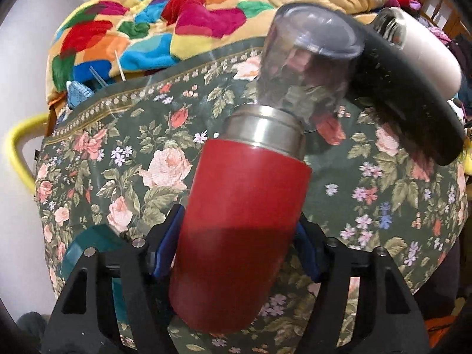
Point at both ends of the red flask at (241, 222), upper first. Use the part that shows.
(269, 106) and (207, 333)
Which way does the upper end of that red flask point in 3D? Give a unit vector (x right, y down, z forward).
[0.25, -0.97, 0.03]
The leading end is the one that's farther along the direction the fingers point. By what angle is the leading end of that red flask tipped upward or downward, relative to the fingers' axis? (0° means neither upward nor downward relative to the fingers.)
68° upward
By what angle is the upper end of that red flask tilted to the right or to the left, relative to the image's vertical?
15° to the right
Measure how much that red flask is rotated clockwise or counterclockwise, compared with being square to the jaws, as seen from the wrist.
15° clockwise
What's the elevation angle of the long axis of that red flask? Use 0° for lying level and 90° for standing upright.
4°
